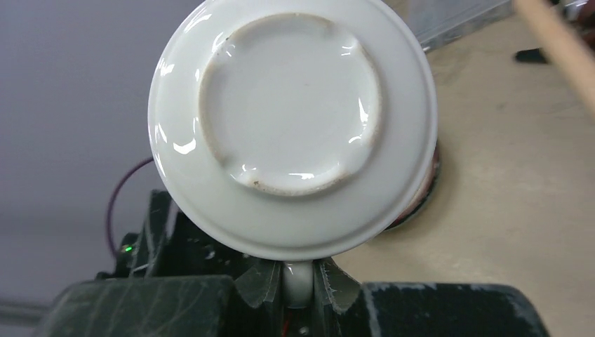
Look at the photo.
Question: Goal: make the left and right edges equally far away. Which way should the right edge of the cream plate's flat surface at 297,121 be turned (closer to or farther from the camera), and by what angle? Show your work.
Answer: Normal (right, down, forward): (-0.02, 0.03, -1.00)
Result: Turn it 1 degree farther from the camera

